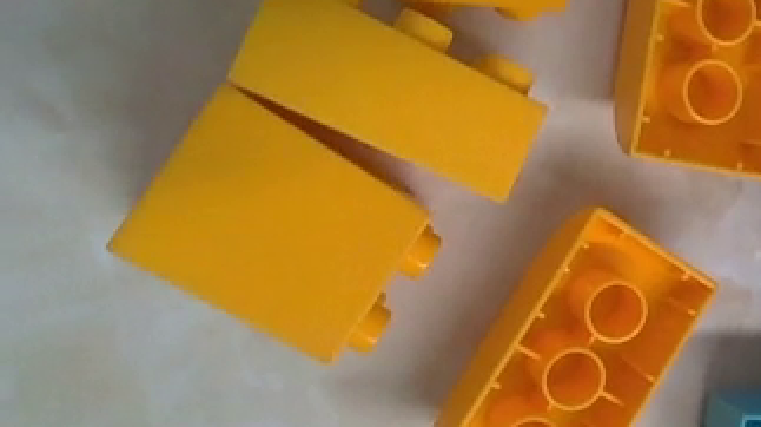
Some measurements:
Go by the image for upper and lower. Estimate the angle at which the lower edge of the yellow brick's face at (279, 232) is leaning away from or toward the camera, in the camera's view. Away by 7°
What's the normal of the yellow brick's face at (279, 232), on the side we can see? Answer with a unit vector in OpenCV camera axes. x=0.05, y=0.10, z=-0.99
